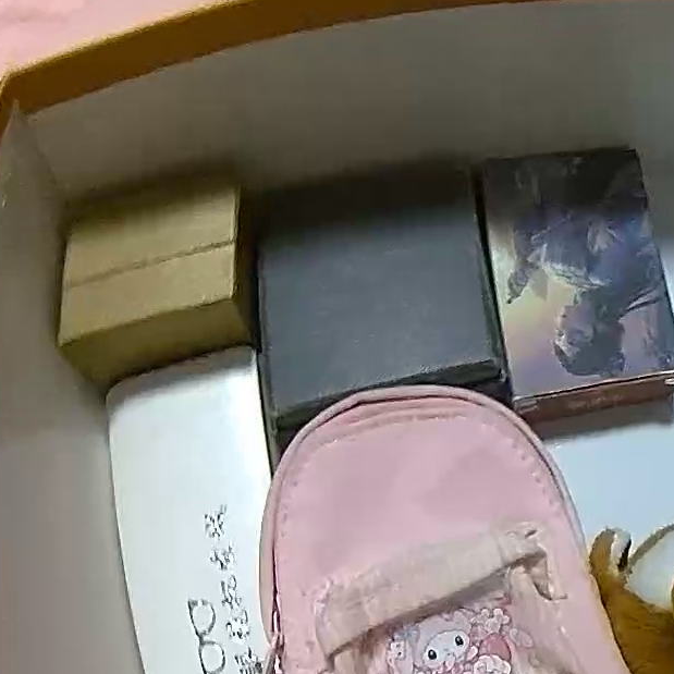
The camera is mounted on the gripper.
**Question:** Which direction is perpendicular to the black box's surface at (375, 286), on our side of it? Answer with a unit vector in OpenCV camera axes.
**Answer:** [-0.15, -0.45, -0.88]

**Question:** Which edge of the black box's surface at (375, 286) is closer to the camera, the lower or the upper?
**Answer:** lower

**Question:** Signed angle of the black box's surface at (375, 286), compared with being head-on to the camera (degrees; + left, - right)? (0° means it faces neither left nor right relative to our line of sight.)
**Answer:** 7

